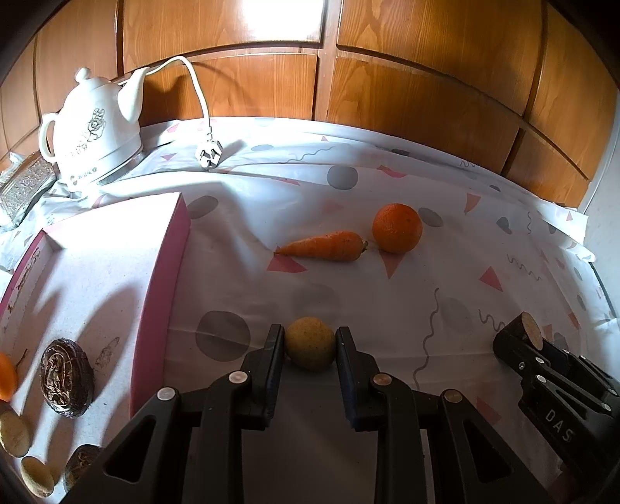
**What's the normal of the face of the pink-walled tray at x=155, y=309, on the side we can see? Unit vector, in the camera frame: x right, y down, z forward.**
(0.98, -0.07, 0.20)

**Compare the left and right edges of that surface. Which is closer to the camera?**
the left edge

